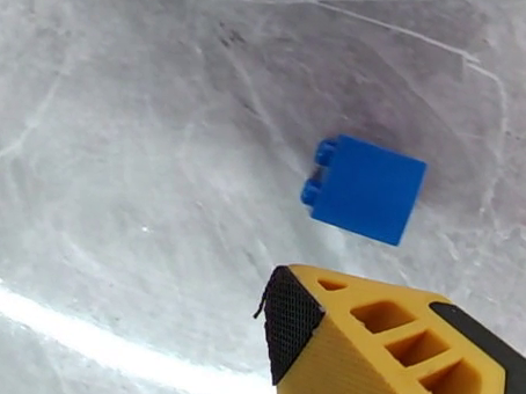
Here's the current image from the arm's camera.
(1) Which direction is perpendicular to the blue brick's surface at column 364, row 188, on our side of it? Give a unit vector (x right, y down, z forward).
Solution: [-0.04, 0.09, -1.00]
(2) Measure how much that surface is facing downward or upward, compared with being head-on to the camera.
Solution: 5 degrees down
